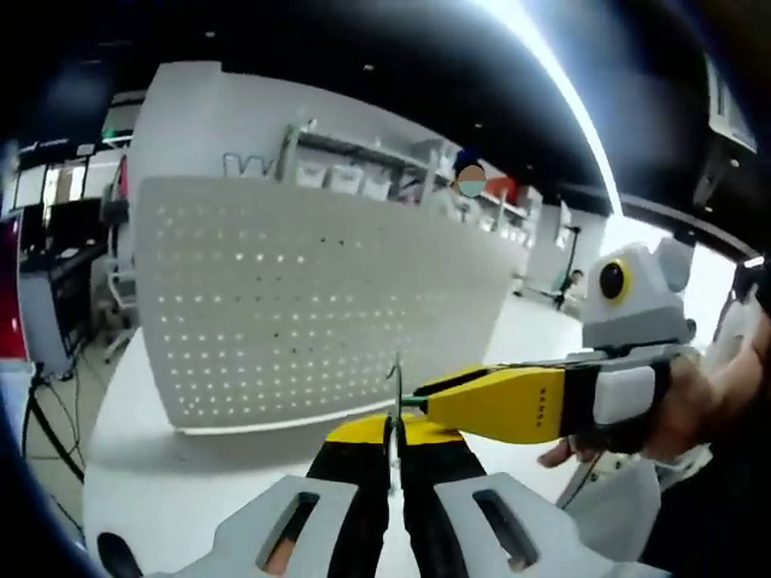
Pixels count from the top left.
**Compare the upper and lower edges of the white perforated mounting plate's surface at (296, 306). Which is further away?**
Lower

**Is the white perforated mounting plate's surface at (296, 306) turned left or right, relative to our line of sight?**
Right

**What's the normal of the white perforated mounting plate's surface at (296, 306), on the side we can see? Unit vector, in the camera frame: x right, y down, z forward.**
[0.53, 0.32, -0.79]

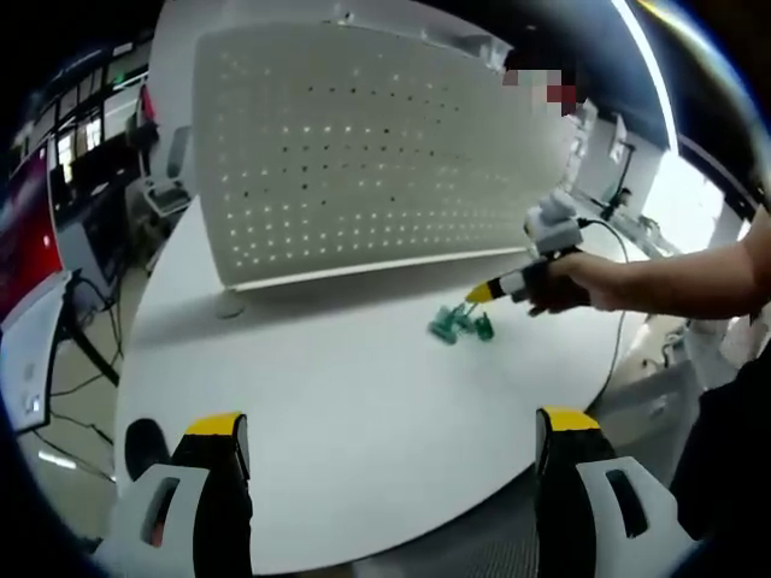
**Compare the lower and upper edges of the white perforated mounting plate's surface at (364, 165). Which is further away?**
Lower

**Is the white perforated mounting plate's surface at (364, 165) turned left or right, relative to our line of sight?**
Right

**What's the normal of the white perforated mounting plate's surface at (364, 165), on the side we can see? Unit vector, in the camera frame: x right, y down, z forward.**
[0.39, 0.64, -0.66]

